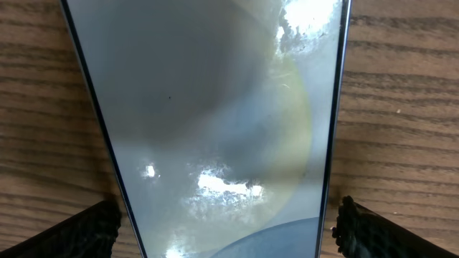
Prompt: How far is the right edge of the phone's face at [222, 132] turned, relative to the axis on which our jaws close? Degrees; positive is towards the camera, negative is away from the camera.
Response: -3

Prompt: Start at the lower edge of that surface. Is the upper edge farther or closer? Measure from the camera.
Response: Closer

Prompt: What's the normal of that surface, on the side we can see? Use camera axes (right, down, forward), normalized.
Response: x=0.04, y=0.39, z=-0.92

